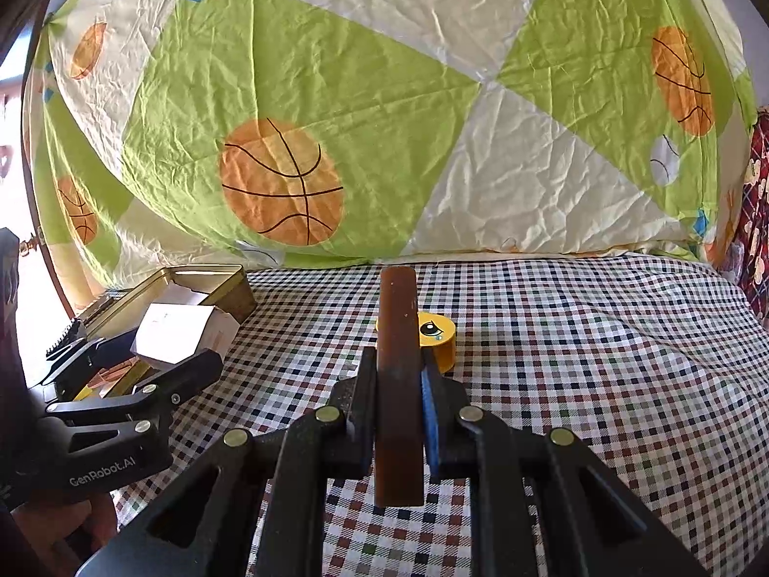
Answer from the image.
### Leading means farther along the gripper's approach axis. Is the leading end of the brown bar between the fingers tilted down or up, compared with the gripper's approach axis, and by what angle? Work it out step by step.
Ends: upper <400, 266>; lower <397, 506>
Axis, lower to upper (right, down, forward): (0.04, -0.80, 0.60)
Fingers: (0.03, -0.29, 0.96)
Result: 36° up

